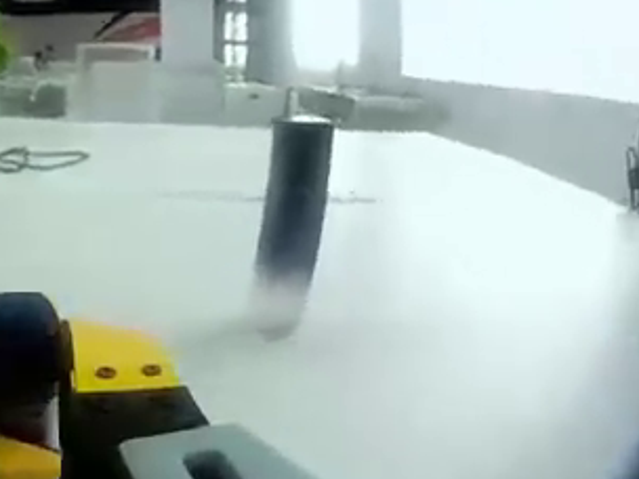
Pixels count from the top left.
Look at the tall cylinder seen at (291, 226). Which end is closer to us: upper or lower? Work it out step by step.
Ends: lower (269, 334); upper (303, 116)
Axis, upper to lower (right, down, forward): [-0.14, 0.93, 0.34]
Result: the upper end
